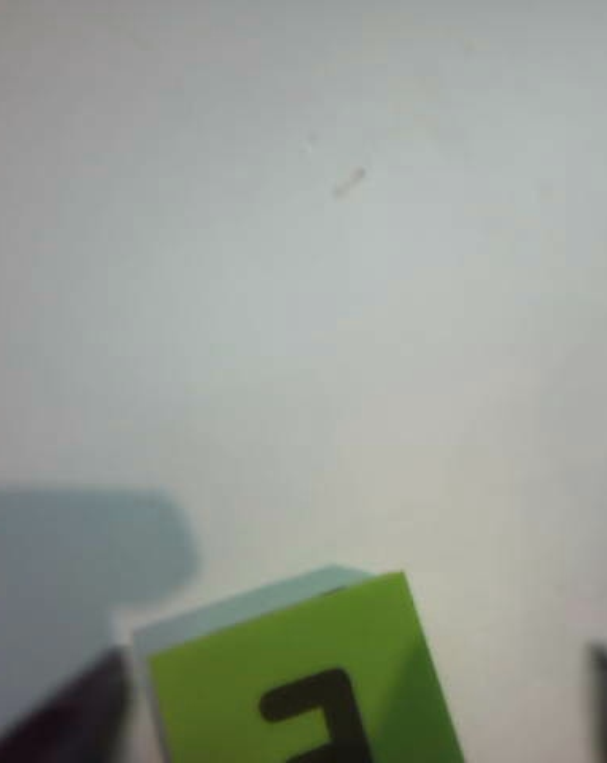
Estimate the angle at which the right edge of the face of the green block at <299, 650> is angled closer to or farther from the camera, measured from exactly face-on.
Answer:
1° farther
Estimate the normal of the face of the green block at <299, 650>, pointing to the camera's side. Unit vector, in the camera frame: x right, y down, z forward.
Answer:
(0.02, -0.30, -0.95)
